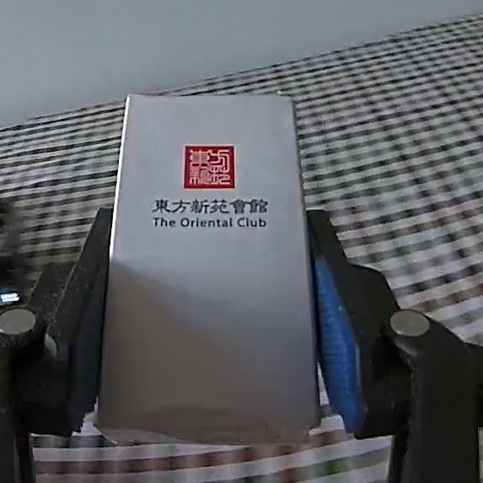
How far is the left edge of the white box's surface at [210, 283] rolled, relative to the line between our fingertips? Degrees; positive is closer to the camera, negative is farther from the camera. 0
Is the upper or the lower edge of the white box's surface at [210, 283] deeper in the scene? The upper edge
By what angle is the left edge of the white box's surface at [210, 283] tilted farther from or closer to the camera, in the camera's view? 0 degrees
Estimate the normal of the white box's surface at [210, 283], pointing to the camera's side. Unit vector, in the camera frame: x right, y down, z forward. x=0.06, y=-0.36, z=-0.93
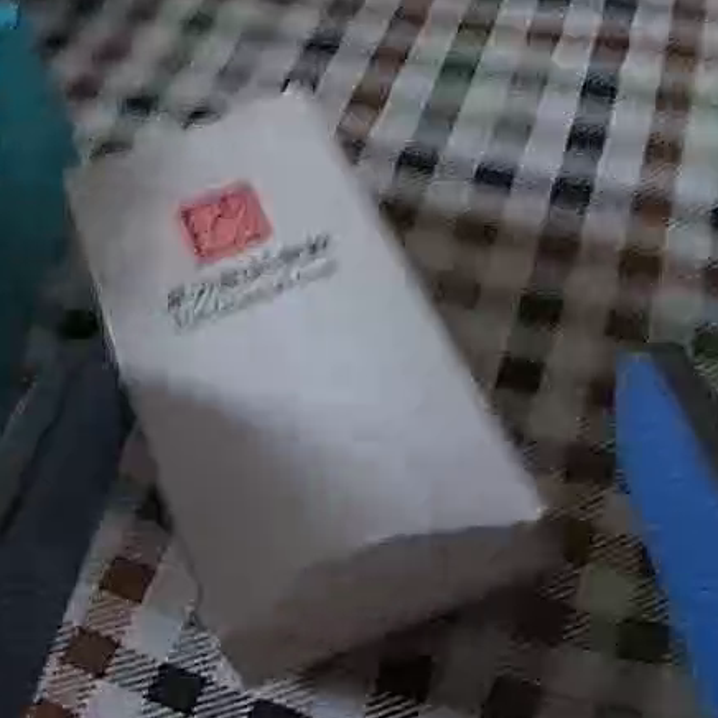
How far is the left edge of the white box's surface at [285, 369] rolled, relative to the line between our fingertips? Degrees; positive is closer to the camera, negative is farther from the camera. -5
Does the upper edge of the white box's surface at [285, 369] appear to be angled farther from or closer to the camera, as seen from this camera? Farther from the camera
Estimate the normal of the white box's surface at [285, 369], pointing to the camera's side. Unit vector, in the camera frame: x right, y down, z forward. x=-0.09, y=-0.49, z=-0.87
